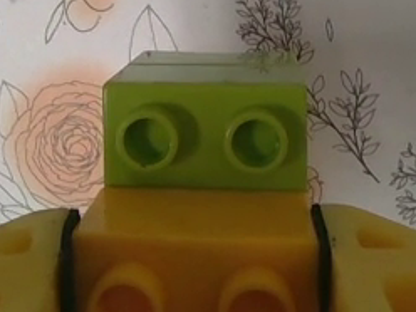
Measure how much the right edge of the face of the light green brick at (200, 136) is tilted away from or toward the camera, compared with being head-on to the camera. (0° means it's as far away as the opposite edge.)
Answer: Toward by 3°
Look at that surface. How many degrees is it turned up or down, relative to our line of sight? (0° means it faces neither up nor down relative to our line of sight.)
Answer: Down by 11°
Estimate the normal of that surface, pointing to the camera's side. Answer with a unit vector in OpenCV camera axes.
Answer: x=-0.04, y=0.22, z=-0.98
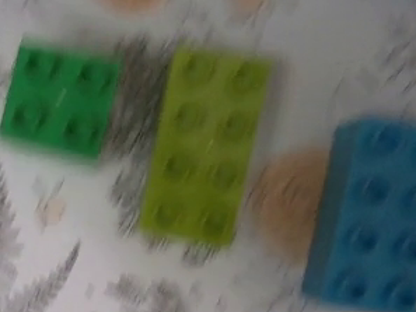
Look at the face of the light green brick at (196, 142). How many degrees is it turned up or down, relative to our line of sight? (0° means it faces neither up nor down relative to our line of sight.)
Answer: Up by 7°
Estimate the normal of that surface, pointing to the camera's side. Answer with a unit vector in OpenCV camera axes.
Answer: x=0.22, y=-0.09, z=-0.97
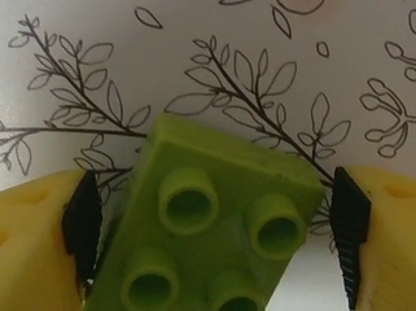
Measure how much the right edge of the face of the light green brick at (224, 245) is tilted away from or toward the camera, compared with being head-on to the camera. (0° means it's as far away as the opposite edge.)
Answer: Away by 6°
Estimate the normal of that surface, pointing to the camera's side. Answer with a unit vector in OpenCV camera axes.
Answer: x=0.05, y=0.48, z=-0.88
